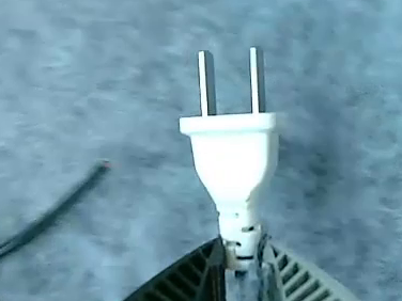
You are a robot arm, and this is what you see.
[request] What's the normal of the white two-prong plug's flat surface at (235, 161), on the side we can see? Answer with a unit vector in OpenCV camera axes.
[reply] [-0.24, 0.34, -0.91]
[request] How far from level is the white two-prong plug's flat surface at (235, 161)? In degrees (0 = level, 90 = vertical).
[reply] 7 deg
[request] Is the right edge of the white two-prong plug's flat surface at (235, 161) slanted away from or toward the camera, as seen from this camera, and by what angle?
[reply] toward by 11 deg
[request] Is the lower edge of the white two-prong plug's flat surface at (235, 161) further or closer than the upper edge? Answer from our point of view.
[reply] further
